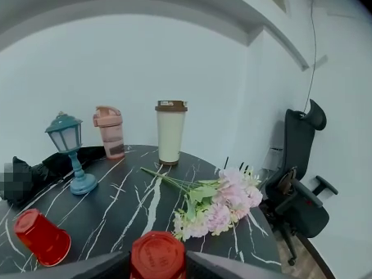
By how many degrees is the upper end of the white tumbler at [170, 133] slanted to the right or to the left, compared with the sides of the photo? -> to the right by 3 degrees
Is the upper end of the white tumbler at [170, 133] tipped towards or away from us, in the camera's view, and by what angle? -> towards us by 19 degrees
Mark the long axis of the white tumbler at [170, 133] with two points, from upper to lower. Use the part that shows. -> [171, 100] and [168, 165]
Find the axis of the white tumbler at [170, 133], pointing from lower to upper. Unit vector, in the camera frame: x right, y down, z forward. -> [0.12, -0.93, -0.34]
